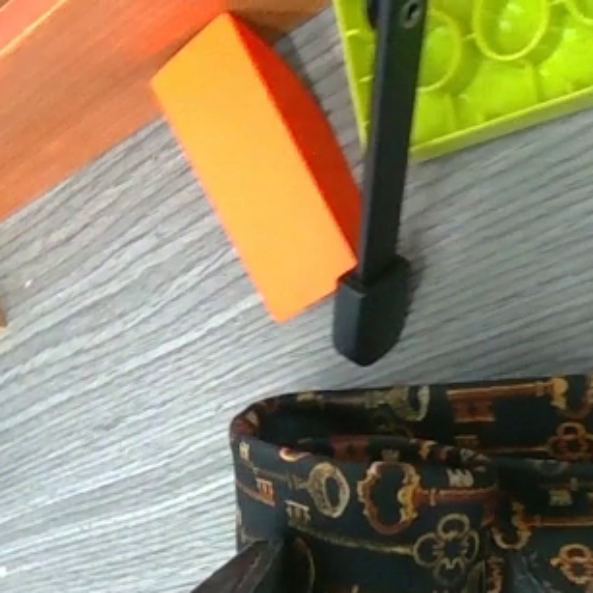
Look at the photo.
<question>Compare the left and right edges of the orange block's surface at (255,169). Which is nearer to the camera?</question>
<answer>Right.</answer>
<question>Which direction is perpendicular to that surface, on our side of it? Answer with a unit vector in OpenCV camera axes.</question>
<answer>x=-0.55, y=0.18, z=-0.81</answer>
